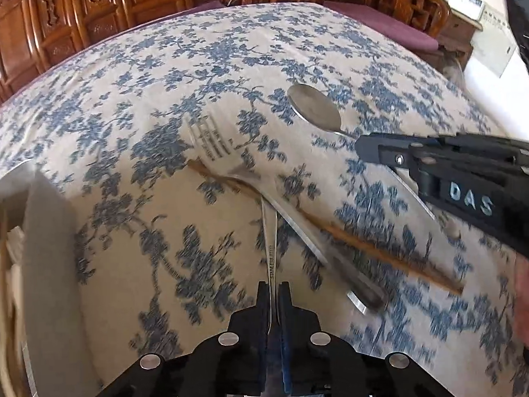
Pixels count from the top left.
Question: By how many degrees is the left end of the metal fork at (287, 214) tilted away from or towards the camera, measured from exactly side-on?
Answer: away by 27 degrees

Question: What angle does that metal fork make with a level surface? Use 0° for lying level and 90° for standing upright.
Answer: 1 degree

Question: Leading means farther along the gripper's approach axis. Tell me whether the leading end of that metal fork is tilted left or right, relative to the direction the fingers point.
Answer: left

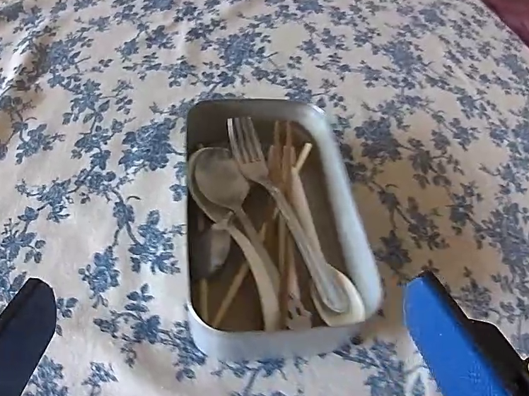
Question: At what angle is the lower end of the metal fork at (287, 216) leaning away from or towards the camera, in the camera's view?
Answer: towards by 21 degrees

